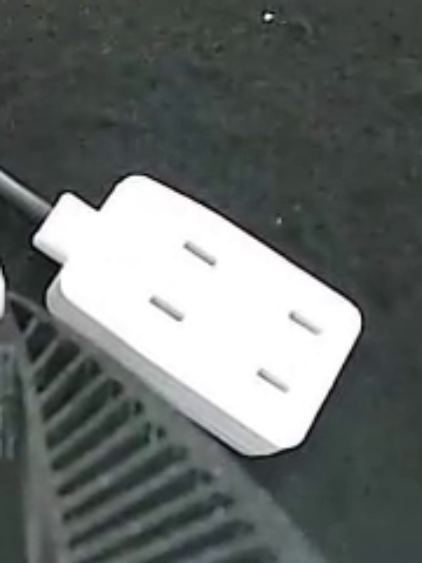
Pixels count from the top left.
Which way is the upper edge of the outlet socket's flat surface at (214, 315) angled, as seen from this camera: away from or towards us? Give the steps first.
Normal (right, down, forward): (0.34, -0.27, -0.90)
Result: Away
